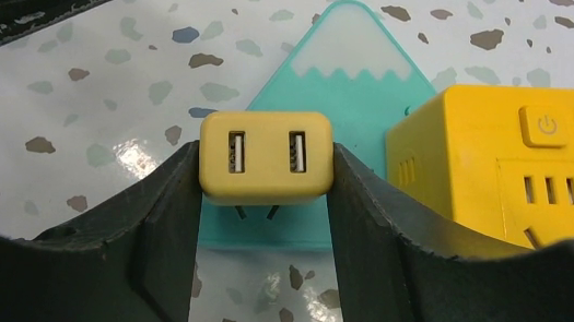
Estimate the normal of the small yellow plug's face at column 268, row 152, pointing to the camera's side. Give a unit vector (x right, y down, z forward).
x=0.09, y=-0.25, z=-0.96

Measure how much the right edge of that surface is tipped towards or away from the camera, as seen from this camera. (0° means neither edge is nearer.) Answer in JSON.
{"direction": "away", "degrees": 3}

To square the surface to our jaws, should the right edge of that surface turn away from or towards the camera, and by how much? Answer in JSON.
{"turn": "towards", "degrees": 3}

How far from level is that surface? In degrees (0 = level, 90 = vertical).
7°

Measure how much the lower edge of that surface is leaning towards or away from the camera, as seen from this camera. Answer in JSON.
{"direction": "towards", "degrees": 16}

